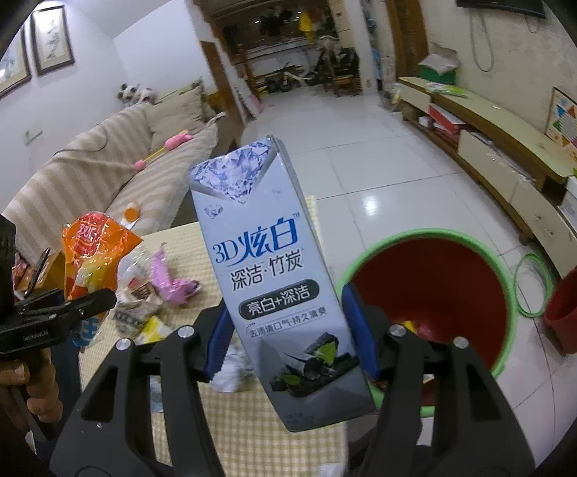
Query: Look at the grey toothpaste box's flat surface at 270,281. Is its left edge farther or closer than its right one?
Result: farther
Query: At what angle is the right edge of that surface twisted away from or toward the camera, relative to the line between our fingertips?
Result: toward the camera by 3 degrees
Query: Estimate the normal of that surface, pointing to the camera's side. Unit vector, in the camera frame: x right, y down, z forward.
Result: x=-0.07, y=-0.09, z=-0.99
